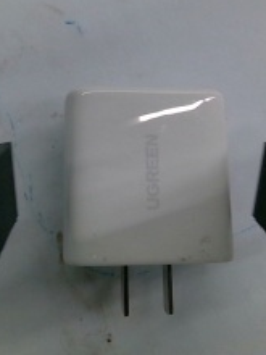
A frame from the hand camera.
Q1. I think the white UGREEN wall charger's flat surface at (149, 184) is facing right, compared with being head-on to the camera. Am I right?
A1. yes

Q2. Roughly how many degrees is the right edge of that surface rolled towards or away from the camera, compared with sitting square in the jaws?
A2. away by 3 deg

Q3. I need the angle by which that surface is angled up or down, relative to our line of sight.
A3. up by 4 deg

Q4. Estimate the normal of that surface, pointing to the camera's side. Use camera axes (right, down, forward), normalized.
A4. [0.13, -0.08, -0.99]

